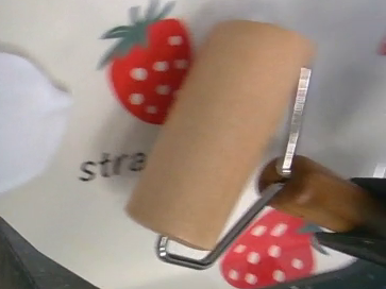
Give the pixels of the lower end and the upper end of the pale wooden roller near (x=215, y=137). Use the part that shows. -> (x=165, y=237) and (x=271, y=24)
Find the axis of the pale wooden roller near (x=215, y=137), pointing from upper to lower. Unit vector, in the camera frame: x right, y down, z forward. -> [-0.39, 0.92, -0.08]
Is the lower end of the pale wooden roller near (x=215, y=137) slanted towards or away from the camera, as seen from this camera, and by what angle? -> 6° towards
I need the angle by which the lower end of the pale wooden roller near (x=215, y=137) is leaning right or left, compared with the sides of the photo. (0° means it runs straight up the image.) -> 26° left
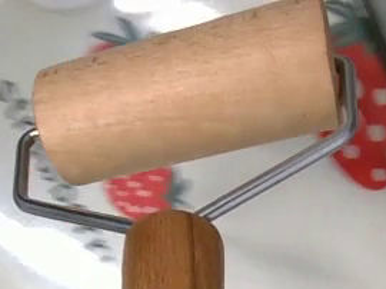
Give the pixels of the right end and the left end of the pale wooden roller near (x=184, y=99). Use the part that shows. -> (x=333, y=56) and (x=41, y=141)
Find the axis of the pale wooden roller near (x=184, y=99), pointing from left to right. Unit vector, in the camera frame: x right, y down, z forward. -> [0.94, -0.24, -0.26]
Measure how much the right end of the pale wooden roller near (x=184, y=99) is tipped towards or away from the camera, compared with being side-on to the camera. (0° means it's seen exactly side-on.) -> 16° towards
